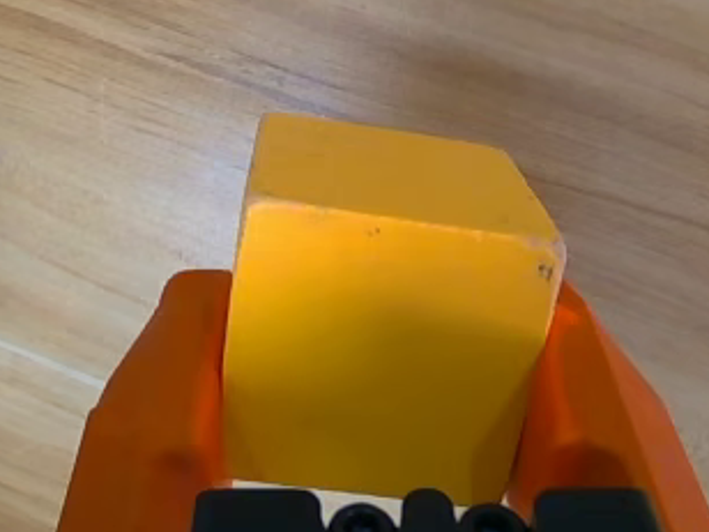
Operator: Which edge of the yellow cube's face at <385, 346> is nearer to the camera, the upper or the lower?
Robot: the upper edge
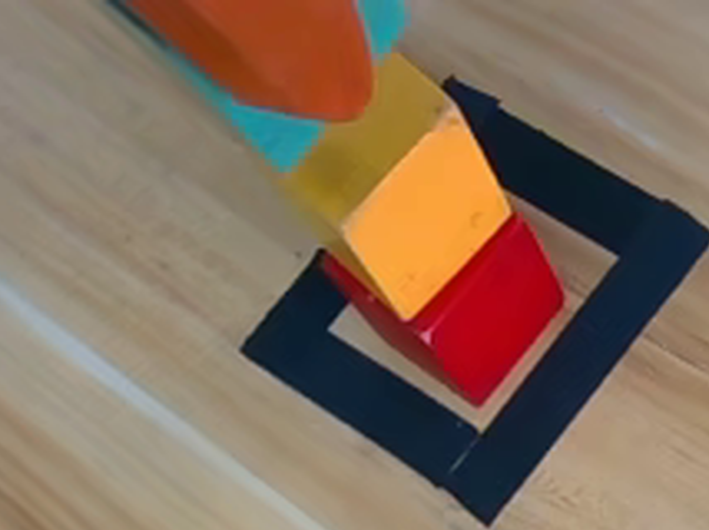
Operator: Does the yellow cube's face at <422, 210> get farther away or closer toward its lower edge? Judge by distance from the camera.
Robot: farther away
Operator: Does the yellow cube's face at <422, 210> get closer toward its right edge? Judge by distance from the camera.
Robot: no
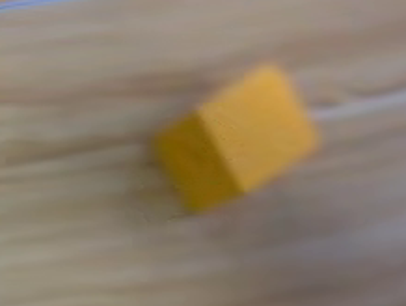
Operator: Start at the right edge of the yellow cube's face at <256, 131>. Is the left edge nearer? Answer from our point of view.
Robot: yes
